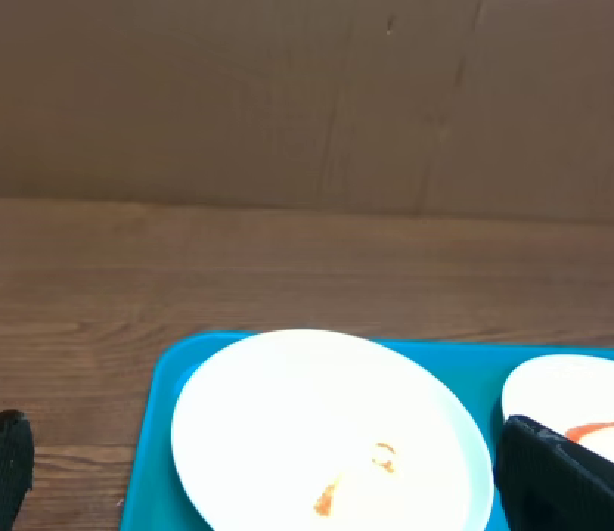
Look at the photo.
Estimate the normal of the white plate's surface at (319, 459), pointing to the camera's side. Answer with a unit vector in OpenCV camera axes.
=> x=0.15, y=-0.86, z=-0.49
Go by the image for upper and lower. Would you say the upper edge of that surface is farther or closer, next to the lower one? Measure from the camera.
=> farther
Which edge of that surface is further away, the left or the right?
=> right
